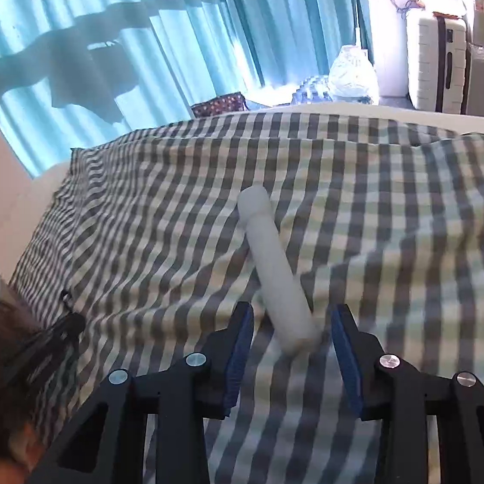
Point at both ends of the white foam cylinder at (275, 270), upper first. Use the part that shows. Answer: (249, 186) and (303, 353)
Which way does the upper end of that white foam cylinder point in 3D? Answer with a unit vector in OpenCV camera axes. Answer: x=-0.18, y=-0.75, z=0.64
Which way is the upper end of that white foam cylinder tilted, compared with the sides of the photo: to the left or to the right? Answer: Left
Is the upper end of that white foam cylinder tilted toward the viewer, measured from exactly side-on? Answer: No
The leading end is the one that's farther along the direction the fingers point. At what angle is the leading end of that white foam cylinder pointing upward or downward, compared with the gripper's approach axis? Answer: Up by 37°
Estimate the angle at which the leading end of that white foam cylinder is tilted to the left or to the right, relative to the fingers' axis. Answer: Left by 21°
